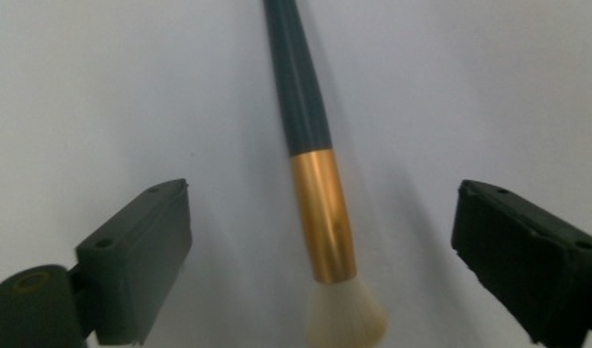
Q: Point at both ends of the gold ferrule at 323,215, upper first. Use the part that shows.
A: 310,152 and 337,282
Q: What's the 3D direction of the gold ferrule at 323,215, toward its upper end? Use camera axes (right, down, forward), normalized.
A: (-0.20, -0.98, 0.09)
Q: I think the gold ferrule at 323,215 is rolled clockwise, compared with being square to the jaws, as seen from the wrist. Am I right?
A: No.
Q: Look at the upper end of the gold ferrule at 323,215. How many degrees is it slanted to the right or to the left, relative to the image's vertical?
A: Left by 12 degrees.
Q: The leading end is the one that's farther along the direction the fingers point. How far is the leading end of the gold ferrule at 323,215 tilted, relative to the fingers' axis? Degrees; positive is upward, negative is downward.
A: 67
